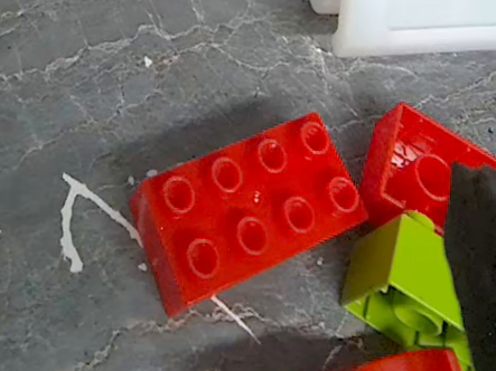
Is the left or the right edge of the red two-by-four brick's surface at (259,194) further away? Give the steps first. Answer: Normal (right, down, forward): (0.35, -0.29, -0.89)
Result: Right.
